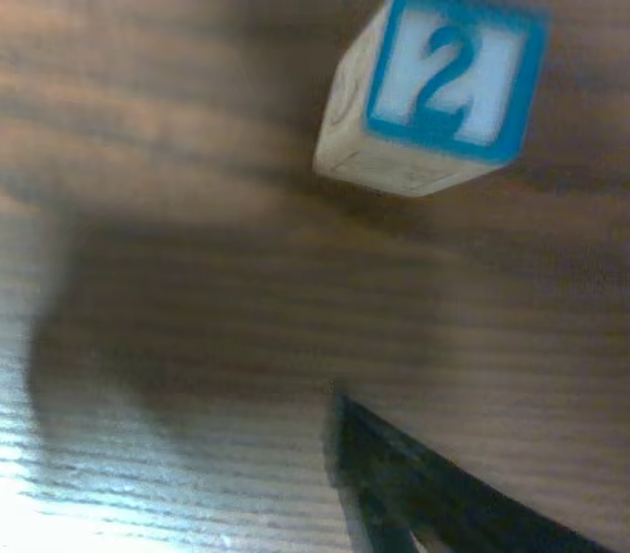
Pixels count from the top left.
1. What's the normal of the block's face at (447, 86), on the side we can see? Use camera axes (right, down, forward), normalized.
x=0.29, y=-0.02, z=-0.96
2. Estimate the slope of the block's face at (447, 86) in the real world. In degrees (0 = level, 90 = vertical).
1°
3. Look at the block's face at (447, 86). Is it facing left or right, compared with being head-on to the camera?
right
